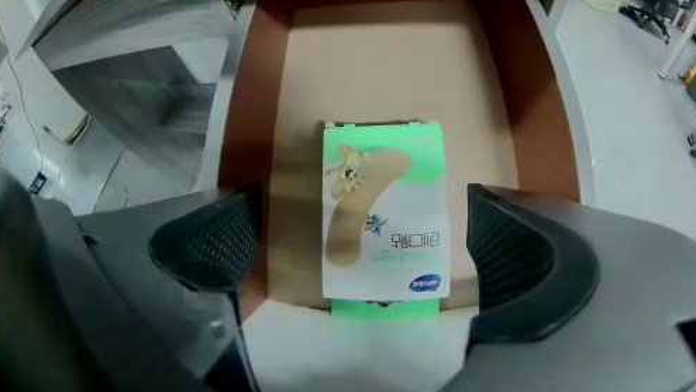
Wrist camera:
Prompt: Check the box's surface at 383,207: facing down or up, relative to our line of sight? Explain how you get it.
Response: Normal (right, down, forward): x=-0.17, y=0.12, z=-0.98
Result: Down.

